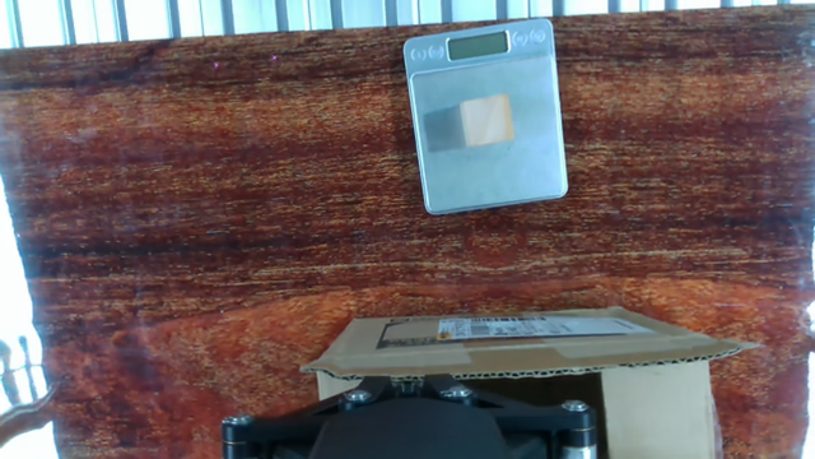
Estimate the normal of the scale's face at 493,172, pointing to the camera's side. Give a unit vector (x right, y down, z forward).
[-0.03, 0.11, -0.99]

